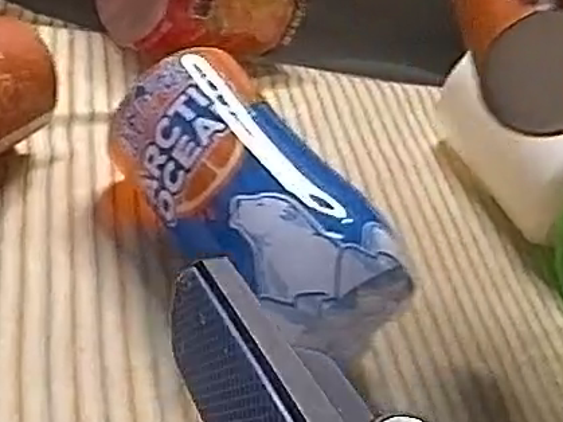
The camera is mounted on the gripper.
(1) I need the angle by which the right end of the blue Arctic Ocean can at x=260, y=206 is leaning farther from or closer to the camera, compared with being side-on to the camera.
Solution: 31 degrees closer to the camera.
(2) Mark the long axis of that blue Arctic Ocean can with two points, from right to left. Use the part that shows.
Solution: x=382, y=330 and x=133, y=84
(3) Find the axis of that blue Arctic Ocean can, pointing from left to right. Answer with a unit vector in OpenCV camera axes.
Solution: (0.64, 0.61, -0.47)
